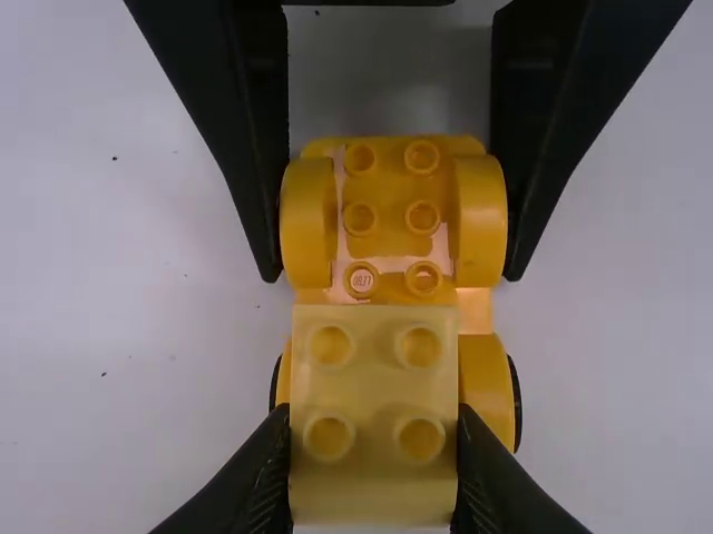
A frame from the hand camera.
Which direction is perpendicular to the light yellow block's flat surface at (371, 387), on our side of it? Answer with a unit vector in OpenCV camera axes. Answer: x=-0.07, y=-0.13, z=-0.99
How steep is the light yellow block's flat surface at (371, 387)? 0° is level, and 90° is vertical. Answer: 1 degree.
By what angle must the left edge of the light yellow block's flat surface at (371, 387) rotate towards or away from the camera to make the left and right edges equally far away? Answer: Turn it 2 degrees towards the camera.
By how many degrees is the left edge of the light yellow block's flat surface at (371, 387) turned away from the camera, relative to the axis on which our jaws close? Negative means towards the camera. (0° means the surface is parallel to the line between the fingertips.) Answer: 2
